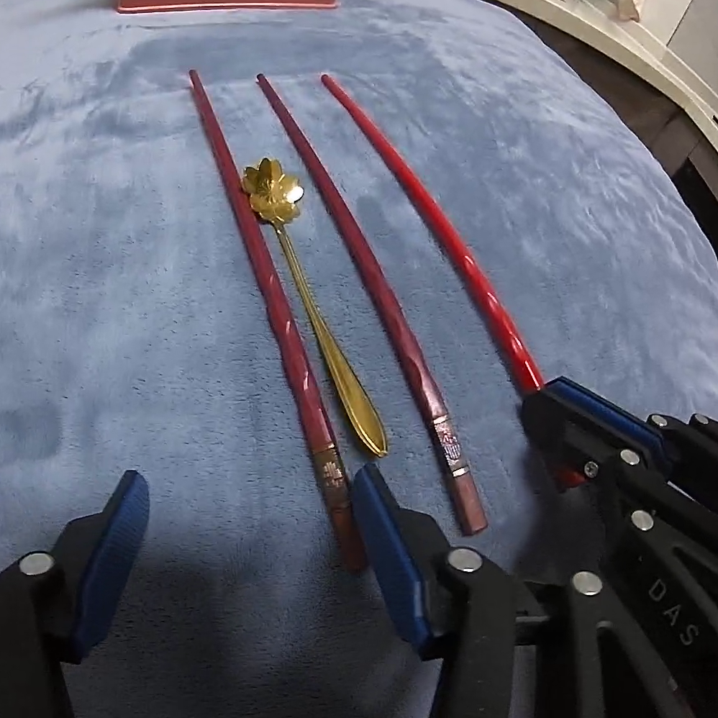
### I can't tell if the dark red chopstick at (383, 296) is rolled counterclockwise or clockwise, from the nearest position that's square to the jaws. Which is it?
Counterclockwise.

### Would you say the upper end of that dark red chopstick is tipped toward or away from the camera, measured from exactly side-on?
Away.

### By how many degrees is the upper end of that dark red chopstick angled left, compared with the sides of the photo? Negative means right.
26

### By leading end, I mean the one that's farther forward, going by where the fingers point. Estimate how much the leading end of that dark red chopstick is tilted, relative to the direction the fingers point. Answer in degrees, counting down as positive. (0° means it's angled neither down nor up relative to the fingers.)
-51

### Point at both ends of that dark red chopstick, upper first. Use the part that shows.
(258, 75) and (476, 532)

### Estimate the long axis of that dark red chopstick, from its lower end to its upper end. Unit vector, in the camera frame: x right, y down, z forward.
x=-0.36, y=-0.88, z=0.30

